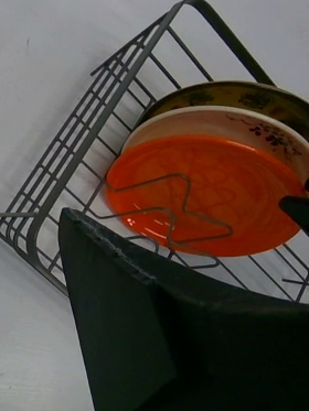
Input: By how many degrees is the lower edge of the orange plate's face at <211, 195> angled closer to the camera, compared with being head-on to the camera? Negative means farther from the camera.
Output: -42
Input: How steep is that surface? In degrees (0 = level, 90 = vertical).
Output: 70 degrees
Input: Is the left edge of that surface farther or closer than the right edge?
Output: Farther
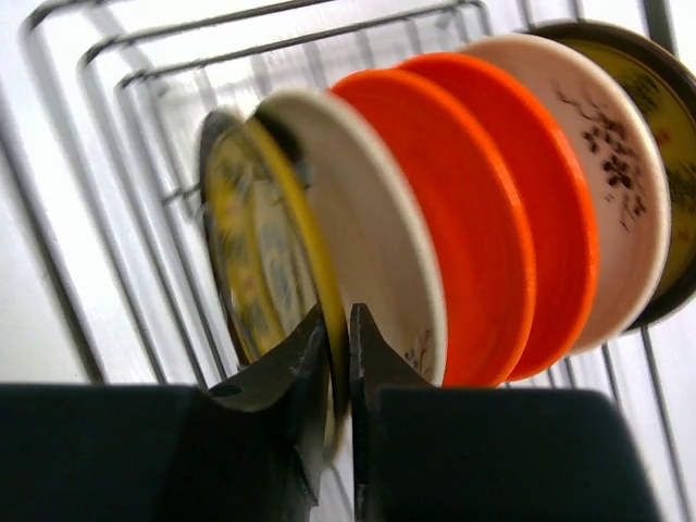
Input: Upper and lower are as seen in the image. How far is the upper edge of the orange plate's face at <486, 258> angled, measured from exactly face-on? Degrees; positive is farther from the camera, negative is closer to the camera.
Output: -16
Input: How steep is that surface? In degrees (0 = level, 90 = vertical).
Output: 64 degrees
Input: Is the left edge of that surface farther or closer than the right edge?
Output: Farther
